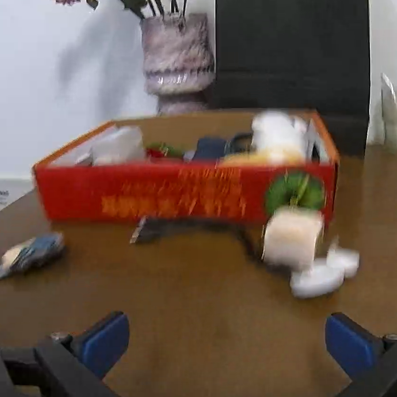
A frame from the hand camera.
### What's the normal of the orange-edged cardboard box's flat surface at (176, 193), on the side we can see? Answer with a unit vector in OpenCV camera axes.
[-0.21, 0.47, -0.85]

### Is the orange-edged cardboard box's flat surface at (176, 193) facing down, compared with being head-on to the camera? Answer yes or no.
yes

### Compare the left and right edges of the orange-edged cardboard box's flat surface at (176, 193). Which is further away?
left

